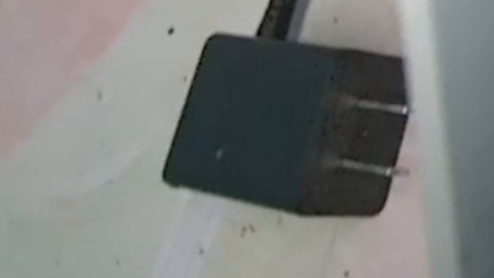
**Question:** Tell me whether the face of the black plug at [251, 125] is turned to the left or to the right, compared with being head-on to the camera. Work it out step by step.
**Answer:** Normal (right, down, forward): (-0.79, -0.16, -0.59)
Result: Left.

